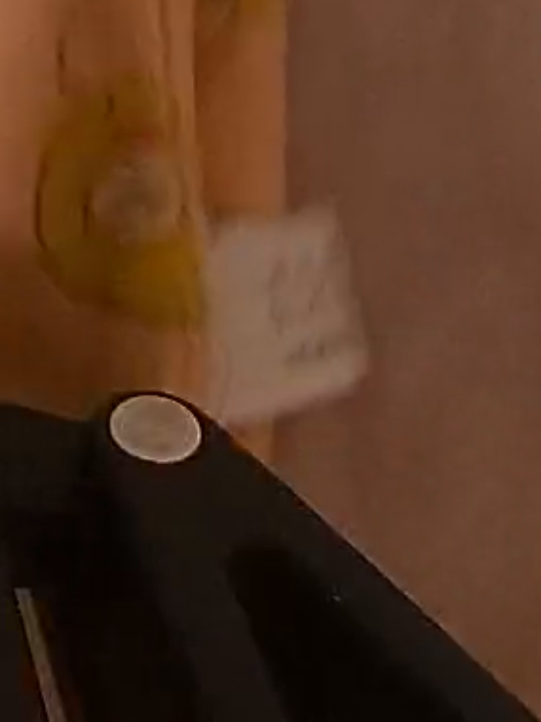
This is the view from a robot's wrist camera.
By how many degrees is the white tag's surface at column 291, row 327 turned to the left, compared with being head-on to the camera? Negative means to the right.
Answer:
-4
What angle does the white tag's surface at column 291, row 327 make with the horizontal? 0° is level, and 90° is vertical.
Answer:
4°
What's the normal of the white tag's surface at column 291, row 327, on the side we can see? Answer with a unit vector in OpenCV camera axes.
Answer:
(0.05, 0.02, -1.00)
